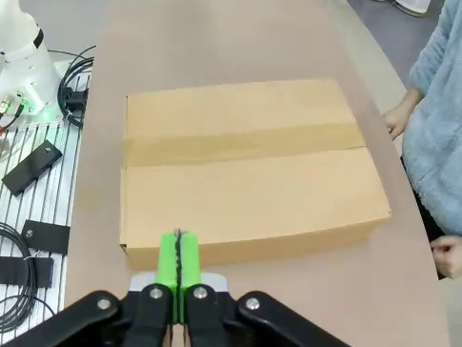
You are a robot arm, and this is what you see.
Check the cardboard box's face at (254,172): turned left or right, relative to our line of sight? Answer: right
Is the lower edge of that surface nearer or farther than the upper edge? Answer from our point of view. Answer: nearer
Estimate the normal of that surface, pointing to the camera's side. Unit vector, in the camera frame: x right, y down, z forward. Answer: x=0.09, y=-0.51, z=-0.85
